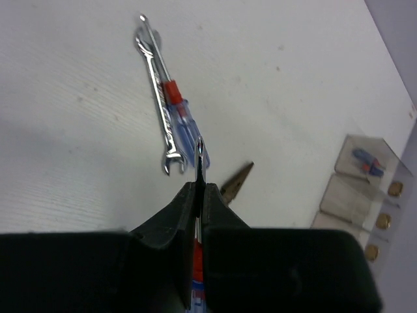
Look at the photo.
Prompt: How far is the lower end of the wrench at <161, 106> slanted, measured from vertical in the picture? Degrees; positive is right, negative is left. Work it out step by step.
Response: Ends: lower <178, 174>; upper <142, 29>
Result: 14

